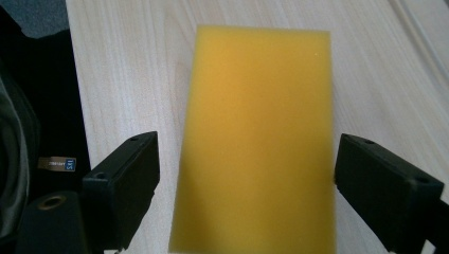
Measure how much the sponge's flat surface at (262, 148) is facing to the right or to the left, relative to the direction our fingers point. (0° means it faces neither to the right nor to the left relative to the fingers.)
3° left
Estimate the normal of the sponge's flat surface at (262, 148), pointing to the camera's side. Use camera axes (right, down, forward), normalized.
[-0.03, -0.21, -0.98]
